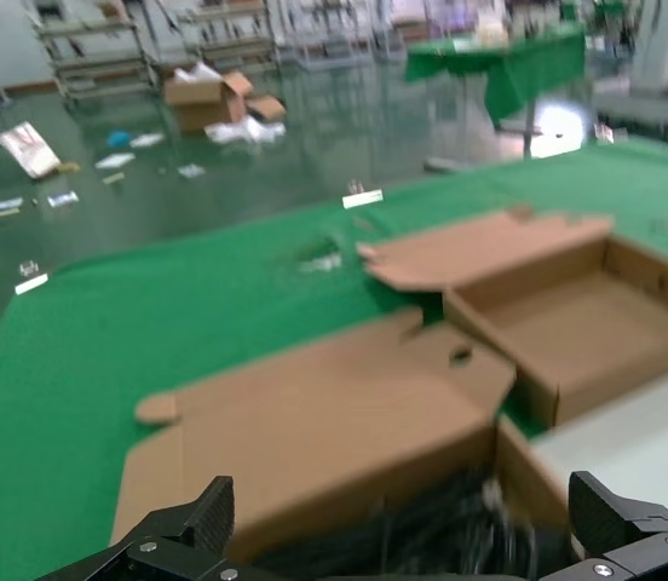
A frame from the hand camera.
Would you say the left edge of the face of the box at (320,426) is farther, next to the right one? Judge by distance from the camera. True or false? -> true
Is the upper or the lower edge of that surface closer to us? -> lower
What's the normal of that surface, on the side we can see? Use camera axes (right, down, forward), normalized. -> [-0.22, -0.91, -0.36]
